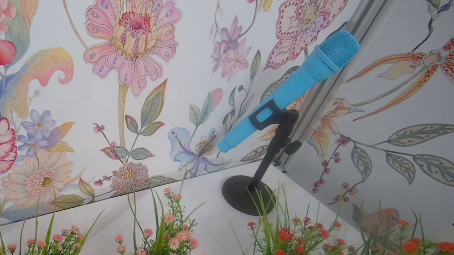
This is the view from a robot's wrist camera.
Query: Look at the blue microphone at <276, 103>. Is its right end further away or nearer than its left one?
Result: Nearer
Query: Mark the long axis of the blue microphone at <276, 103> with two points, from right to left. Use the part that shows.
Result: <353, 36> and <221, 150>
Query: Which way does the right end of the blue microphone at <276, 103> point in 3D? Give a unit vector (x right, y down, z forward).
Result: [0.69, -0.63, -0.35]
